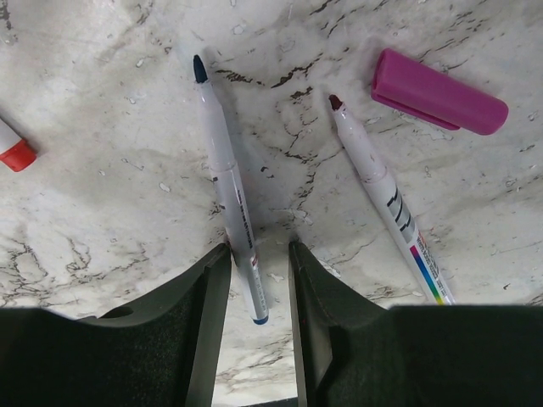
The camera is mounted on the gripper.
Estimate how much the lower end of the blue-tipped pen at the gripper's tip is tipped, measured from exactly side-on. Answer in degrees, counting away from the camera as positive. 40
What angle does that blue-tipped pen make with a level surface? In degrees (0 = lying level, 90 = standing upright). 3 deg
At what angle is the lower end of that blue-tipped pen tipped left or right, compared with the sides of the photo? Right by 14 deg
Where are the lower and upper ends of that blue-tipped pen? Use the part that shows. (262, 324) and (196, 54)
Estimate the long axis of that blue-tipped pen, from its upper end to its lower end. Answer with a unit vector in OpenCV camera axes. (0.12, 0.79, 0.60)
